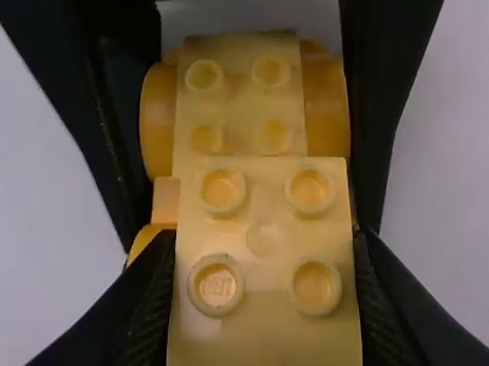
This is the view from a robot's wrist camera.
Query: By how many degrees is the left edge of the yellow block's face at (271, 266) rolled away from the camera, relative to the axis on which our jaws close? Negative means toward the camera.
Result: 0
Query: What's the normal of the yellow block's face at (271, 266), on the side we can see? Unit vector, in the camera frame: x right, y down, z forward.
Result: x=-0.04, y=-0.24, z=-0.97
